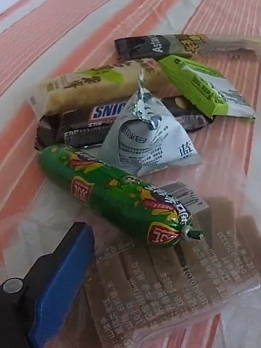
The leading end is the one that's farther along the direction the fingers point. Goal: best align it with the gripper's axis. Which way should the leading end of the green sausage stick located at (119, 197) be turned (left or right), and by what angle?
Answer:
turn it right by 57°
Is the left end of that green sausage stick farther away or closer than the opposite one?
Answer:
farther away
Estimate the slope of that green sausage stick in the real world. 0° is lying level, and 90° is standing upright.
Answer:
16°
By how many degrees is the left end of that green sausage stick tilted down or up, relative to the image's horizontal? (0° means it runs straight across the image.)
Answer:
up by 30°
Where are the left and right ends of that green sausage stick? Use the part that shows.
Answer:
(41, 150) and (199, 240)
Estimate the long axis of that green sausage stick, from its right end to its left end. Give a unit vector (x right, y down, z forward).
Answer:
[-0.72, -0.35, 0.59]
